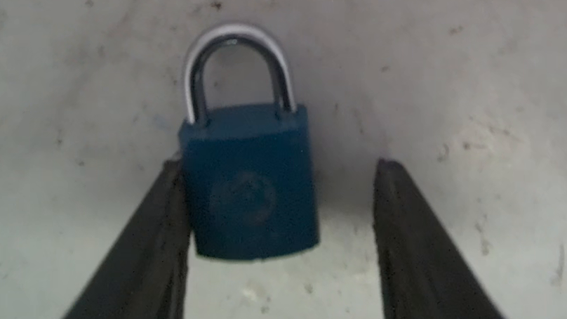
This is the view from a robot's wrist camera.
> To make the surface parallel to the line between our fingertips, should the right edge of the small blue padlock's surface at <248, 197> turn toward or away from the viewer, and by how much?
0 deg.
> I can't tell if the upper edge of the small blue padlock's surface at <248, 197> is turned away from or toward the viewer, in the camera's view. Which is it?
Toward.
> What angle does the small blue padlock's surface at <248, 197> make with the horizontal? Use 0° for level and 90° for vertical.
7 deg.
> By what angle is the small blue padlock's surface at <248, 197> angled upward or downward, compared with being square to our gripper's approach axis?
Up by 22 deg.
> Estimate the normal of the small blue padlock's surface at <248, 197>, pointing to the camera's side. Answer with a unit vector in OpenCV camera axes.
[0.00, 0.50, -0.86]
